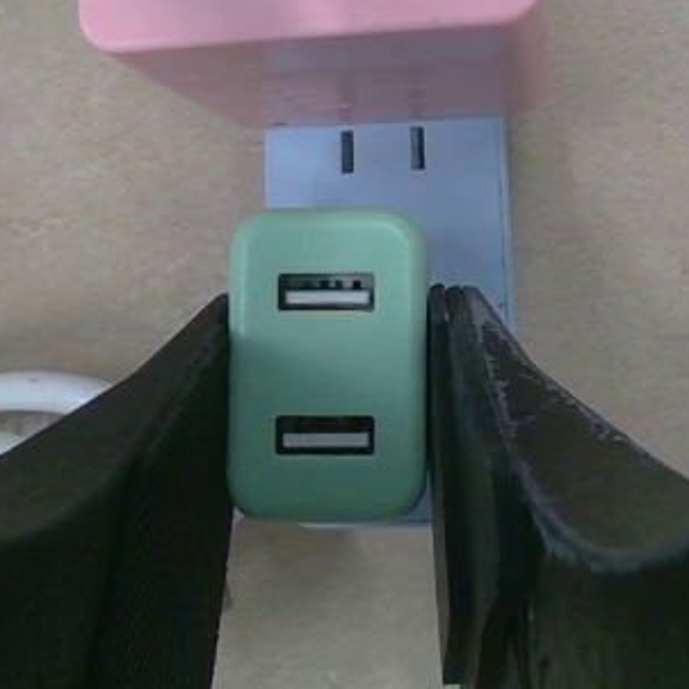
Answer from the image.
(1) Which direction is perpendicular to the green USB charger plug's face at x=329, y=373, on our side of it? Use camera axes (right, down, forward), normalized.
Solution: x=-0.12, y=0.03, z=-0.99
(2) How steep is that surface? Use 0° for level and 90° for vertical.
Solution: 7°
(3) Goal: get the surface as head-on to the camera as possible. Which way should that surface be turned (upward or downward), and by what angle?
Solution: turn it upward by 3°
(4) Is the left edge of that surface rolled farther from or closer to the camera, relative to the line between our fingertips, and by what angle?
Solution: farther from the camera by 4°
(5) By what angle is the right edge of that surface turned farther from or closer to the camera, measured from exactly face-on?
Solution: closer to the camera by 8°
